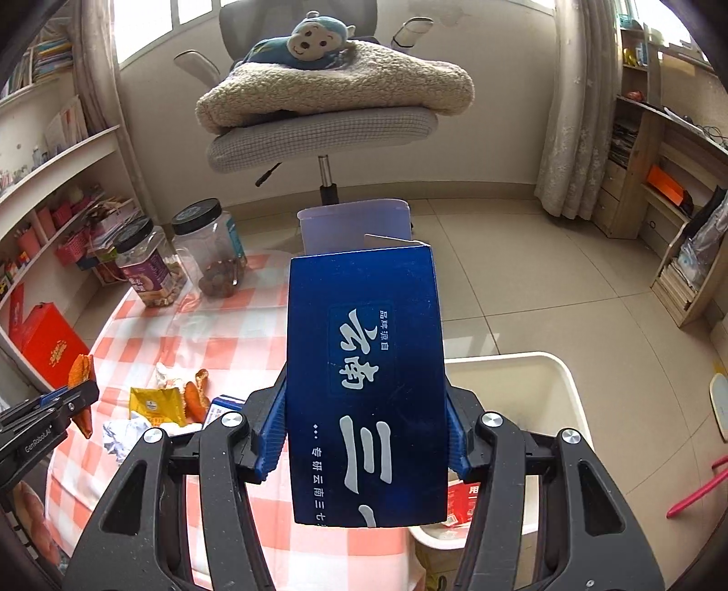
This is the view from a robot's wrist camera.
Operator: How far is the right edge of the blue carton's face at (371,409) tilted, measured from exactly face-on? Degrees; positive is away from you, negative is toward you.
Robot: -3
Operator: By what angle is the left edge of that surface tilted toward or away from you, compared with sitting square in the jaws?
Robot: 5° away from me.
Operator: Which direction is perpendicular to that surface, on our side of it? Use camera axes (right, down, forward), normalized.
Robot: x=-0.08, y=-0.34, z=-0.94
